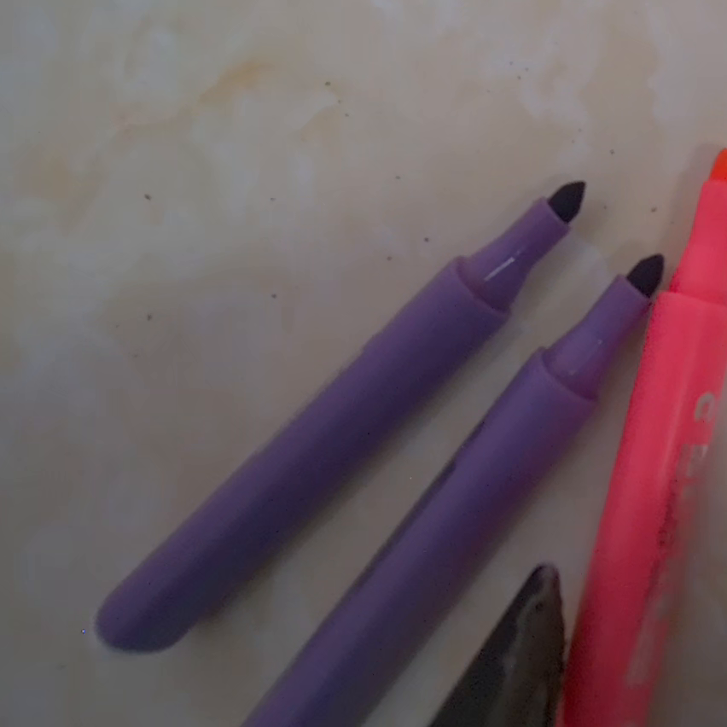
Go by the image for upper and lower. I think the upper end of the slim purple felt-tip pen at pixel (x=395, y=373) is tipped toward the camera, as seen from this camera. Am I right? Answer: yep
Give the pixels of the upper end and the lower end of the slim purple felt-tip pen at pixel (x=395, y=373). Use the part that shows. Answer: (x=582, y=184) and (x=119, y=652)
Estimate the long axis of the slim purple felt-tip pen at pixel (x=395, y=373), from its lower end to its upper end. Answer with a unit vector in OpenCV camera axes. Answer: (0.61, -0.65, -0.46)
